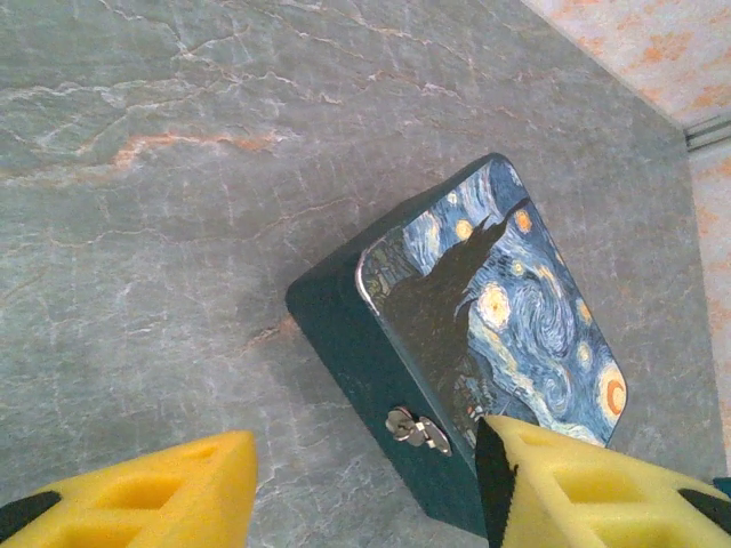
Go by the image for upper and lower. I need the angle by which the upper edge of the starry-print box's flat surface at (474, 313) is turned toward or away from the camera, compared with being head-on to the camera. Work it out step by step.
Normal (right, down, forward): [0.56, -0.16, -0.81]
Result: 8° away.
